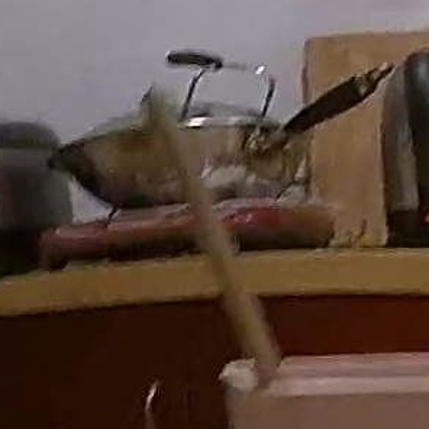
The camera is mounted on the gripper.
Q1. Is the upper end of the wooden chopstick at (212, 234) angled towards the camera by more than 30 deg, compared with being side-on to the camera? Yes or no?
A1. No

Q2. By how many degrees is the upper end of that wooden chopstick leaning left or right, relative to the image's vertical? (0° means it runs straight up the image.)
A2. Left by 22 deg

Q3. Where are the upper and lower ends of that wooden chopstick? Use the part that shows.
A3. (150, 90) and (270, 380)

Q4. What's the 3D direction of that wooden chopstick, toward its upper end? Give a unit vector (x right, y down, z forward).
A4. [-0.34, -0.90, -0.28]

